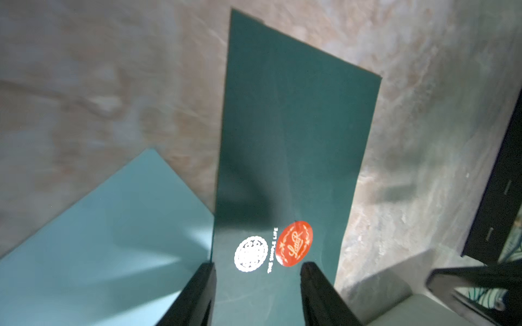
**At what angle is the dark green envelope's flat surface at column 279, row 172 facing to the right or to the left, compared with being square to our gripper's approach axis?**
to the right by 28°

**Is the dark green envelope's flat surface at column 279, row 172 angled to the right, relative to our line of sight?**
yes

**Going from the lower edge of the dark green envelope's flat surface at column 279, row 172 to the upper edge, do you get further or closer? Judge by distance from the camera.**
closer

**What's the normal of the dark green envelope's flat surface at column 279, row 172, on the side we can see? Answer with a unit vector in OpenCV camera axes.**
x=0.48, y=0.23, z=-0.85

